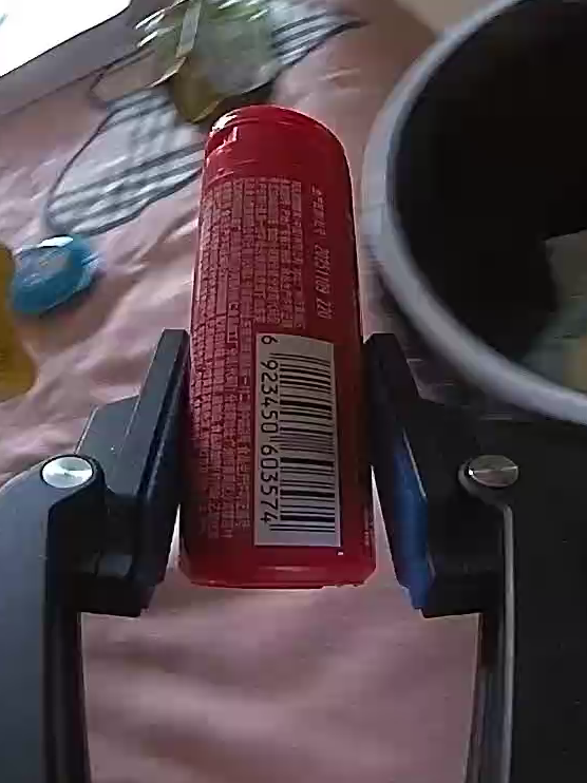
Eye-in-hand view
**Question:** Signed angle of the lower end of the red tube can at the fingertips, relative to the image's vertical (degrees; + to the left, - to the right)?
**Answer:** -1

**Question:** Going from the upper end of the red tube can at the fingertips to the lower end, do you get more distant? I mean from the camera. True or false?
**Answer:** False.

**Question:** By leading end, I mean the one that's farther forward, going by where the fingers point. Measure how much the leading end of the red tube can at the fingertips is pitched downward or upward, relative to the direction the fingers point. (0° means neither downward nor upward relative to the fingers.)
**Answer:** 42° upward.

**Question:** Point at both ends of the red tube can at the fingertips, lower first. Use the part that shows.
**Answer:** column 276, row 590 and column 272, row 103

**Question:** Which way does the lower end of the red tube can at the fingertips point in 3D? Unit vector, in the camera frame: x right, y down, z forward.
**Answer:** [0.02, 0.97, -0.26]

